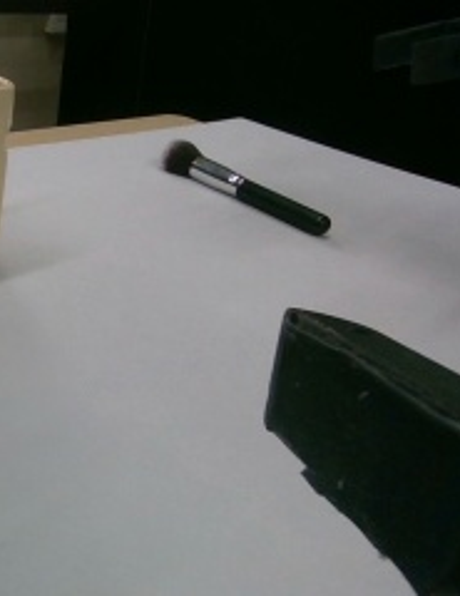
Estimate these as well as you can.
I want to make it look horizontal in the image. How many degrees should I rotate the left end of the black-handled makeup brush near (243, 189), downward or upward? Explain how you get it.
Ends: left (167, 151); right (327, 230)
Result: Turn it 26 degrees down.
